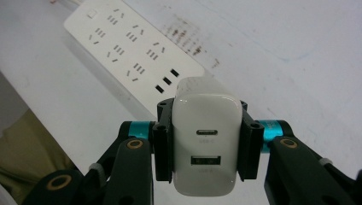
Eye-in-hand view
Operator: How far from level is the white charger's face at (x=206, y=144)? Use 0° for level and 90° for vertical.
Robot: 27°
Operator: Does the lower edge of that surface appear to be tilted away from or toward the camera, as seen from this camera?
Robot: away
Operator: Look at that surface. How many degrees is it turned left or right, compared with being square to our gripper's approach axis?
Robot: left by 1°
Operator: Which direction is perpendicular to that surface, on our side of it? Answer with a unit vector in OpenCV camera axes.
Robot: [-0.01, 0.27, -0.96]
